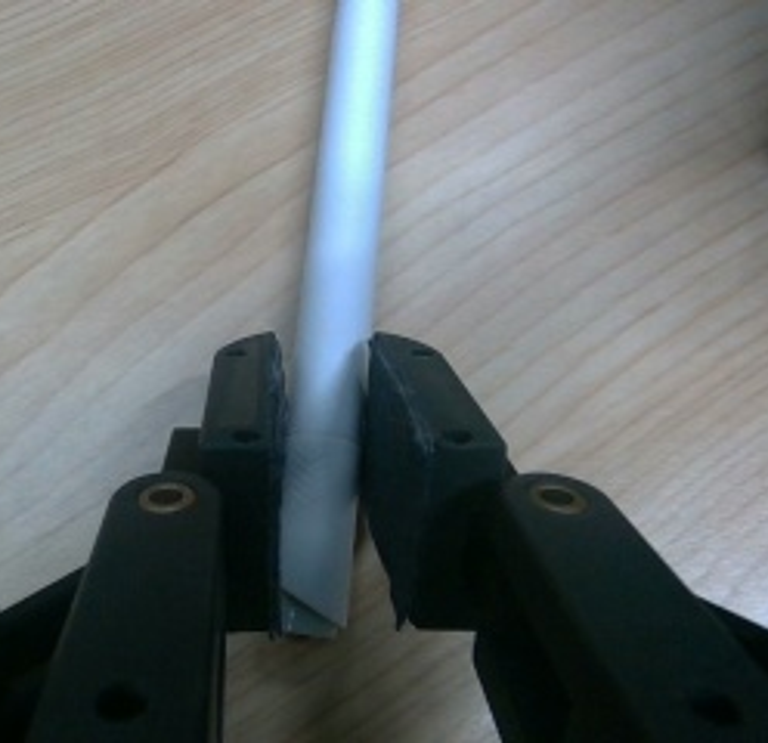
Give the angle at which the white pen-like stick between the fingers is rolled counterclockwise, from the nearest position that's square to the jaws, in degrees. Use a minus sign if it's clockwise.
-9
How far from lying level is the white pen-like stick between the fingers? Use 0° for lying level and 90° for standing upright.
4°
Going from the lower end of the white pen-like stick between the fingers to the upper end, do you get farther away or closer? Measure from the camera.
Farther away
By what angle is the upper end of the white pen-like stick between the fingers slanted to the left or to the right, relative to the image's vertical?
6° right
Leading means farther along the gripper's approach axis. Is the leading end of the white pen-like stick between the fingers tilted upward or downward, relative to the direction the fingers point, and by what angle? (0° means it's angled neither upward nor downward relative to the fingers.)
56° up
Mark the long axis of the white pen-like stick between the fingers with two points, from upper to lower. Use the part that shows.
<368, 0> and <303, 634>
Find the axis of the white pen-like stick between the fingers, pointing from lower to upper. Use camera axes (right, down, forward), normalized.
(0.07, -0.95, 0.31)
